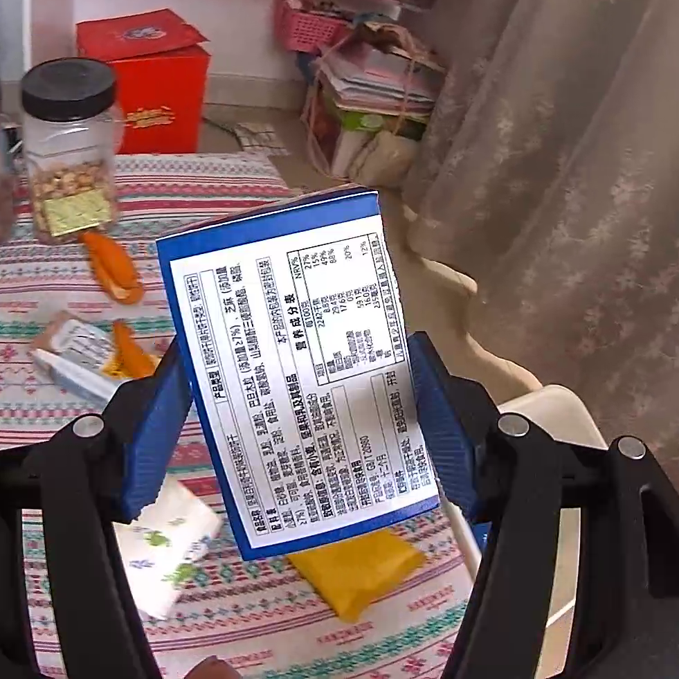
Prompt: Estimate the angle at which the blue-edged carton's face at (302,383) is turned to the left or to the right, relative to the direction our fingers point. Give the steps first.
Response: Normal (right, down, forward): x=0.22, y=0.11, z=-0.97
Fingers: x=-0.09, y=-0.48, z=0.87
Result: 7 degrees right

